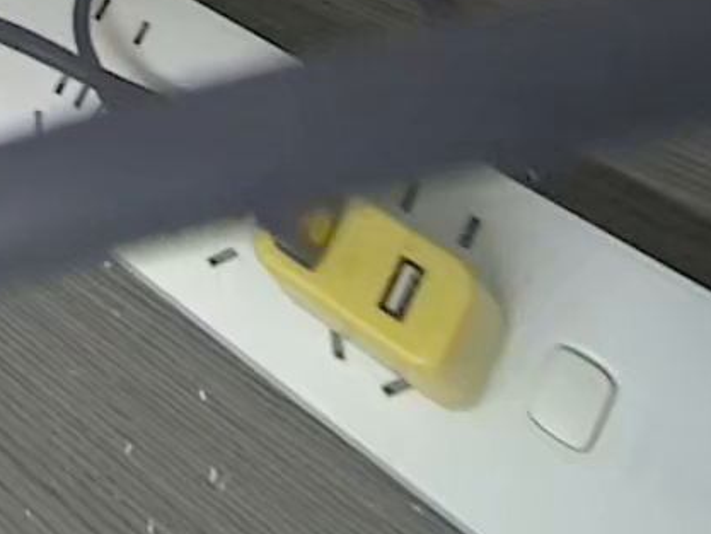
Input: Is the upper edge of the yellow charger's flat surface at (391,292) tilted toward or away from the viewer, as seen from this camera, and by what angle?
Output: 7 deg away.
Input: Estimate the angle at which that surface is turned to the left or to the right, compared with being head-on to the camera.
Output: 3 deg left.
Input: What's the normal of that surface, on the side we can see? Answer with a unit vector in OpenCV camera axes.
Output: (-0.08, -0.13, -0.99)
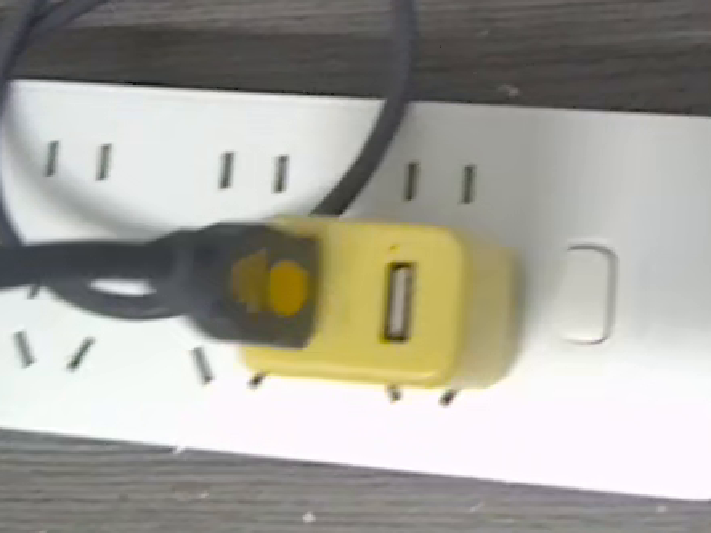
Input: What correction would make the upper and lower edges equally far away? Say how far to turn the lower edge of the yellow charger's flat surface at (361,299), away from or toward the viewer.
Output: Turn it 3 deg away from the viewer.
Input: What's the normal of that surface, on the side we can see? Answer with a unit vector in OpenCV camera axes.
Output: (-0.23, -0.08, -0.97)
